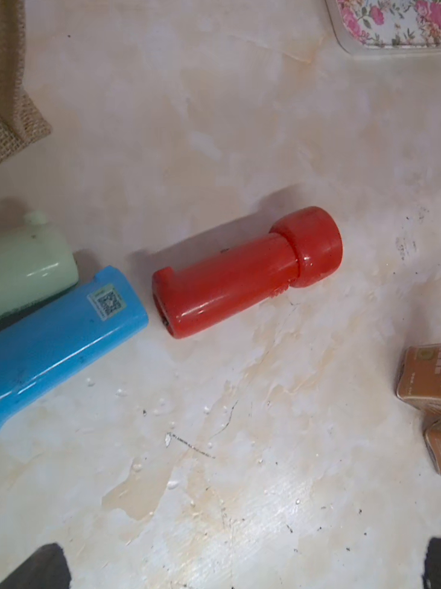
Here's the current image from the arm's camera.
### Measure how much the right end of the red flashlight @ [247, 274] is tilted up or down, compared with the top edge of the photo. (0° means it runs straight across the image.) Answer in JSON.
{"direction": "up", "degrees": 23}

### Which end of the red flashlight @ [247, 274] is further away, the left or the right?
right

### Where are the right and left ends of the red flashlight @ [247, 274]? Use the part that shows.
[339, 235] and [158, 311]

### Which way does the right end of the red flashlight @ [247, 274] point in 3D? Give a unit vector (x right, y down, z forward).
(0.88, -0.36, 0.32)

